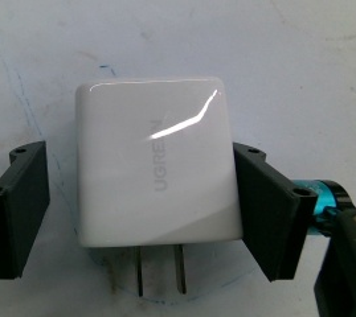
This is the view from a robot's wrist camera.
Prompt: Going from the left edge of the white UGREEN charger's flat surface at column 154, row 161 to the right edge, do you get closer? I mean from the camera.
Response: No

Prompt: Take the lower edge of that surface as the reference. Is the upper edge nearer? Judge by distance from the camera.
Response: No

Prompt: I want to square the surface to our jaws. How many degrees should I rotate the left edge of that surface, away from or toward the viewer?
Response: Turn it away from the viewer by 1 degree

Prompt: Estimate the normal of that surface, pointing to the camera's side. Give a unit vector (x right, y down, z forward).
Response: x=0.24, y=-0.20, z=-0.95

